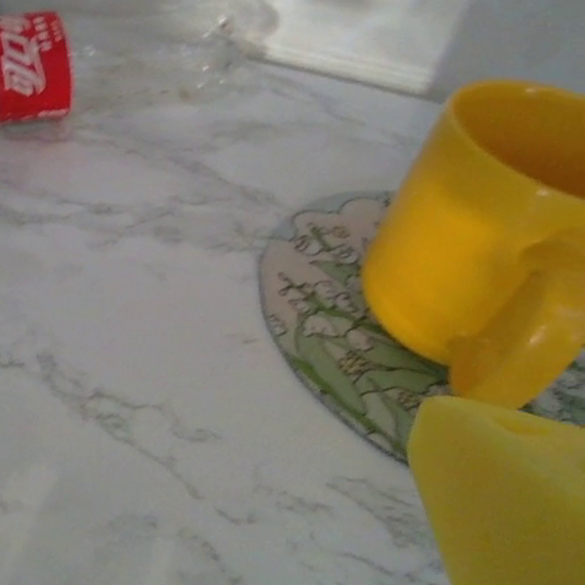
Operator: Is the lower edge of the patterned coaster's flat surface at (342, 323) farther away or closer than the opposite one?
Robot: Closer.
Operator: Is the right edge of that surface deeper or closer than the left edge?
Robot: Deeper.
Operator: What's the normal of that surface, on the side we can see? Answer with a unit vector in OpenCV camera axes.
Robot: [0.27, -0.67, -0.69]
